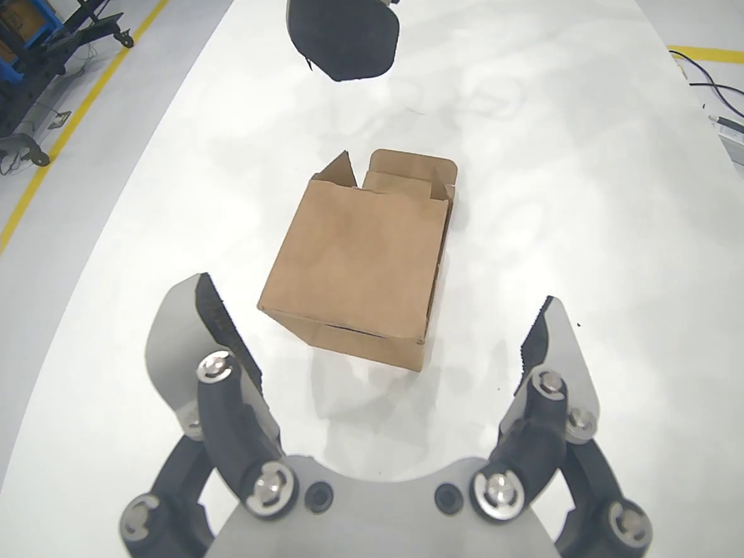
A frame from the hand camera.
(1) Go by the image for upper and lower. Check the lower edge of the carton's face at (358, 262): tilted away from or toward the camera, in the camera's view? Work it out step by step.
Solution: Normal (right, down, forward): (-0.14, -0.39, -0.91)
Result: toward
